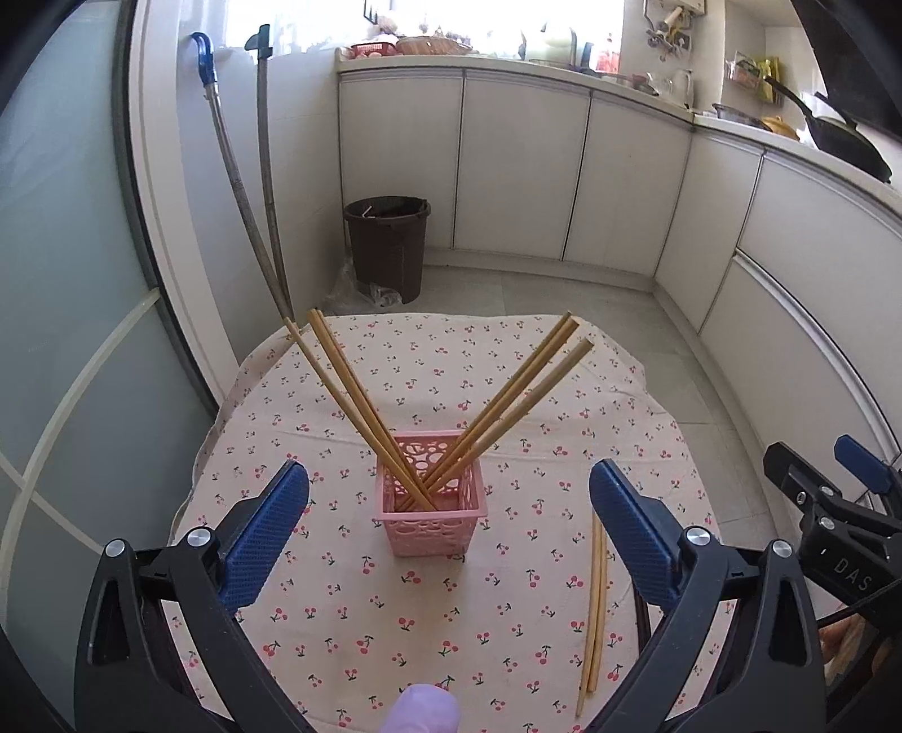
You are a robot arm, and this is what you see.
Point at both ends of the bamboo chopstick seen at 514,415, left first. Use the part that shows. 435,486 and 589,341
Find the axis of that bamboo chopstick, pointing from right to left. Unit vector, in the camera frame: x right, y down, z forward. [-0.57, 0.68, 0.46]
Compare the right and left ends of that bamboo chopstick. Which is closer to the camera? The right end.
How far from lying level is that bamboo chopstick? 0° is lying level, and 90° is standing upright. 57°.
